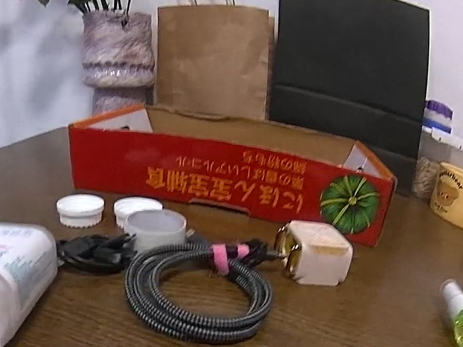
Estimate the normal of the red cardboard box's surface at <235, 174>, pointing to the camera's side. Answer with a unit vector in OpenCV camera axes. [-0.15, 0.28, -0.95]
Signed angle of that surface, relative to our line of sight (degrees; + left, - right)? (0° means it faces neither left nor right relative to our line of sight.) 8
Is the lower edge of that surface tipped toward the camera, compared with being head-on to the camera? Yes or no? No.
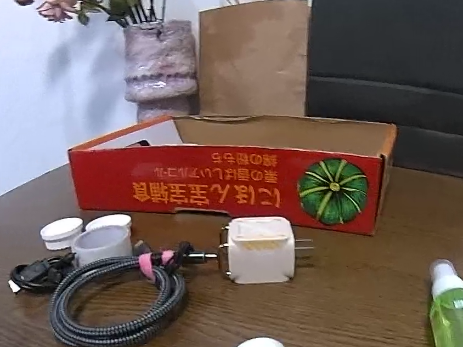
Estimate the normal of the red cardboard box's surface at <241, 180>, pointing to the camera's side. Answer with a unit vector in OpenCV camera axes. [-0.38, 0.31, -0.87]
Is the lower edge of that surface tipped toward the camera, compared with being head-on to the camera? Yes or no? No.
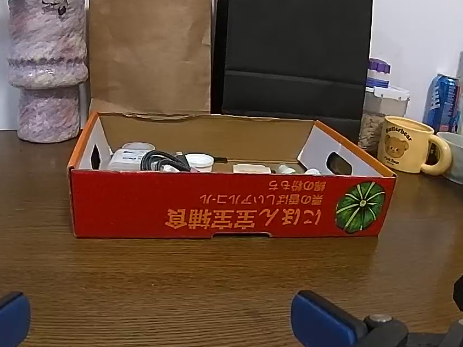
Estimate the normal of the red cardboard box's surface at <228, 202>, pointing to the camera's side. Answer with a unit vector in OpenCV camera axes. [0.20, 0.42, -0.89]
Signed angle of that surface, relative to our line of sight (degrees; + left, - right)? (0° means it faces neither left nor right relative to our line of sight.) -13
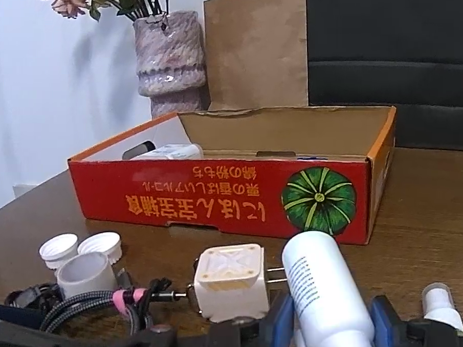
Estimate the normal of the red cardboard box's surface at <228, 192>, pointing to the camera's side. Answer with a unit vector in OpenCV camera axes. [-0.44, 0.39, -0.81]
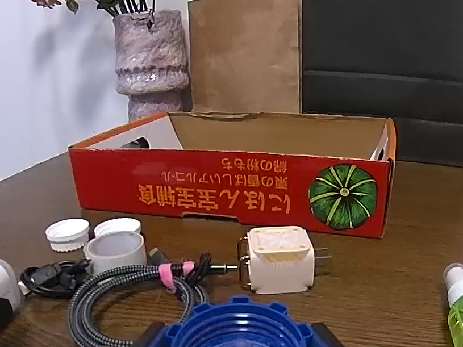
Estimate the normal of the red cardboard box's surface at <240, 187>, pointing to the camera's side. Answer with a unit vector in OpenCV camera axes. [-0.34, 0.33, -0.88]
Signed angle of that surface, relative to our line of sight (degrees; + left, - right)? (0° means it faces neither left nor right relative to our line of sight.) 20
